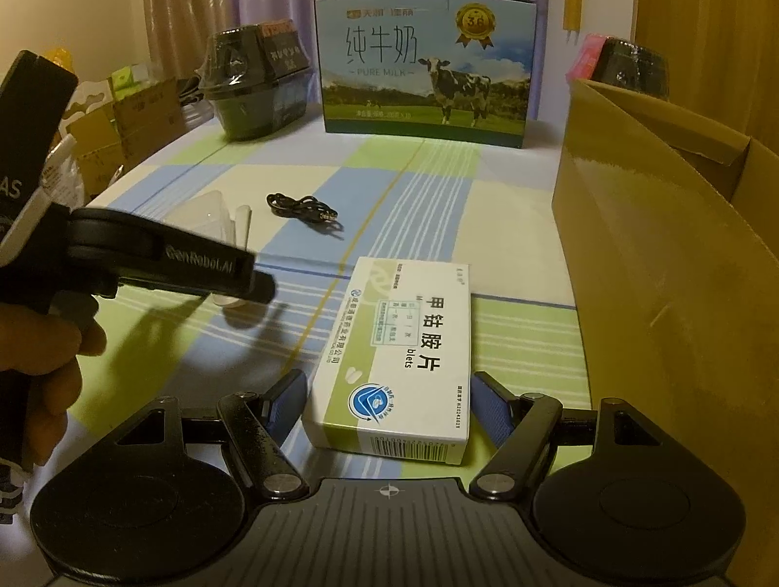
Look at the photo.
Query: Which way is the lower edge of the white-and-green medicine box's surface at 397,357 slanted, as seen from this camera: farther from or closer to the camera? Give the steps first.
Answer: Normal (right, down, forward): [-0.06, -0.72, -0.69]
Result: closer to the camera
